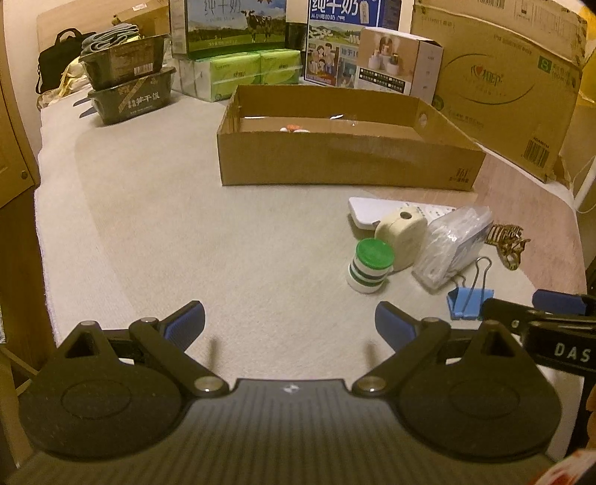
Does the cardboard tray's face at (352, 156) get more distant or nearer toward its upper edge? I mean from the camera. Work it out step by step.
Normal (right, down, forward): [0.09, 0.74, -0.67]
Result: Nearer.
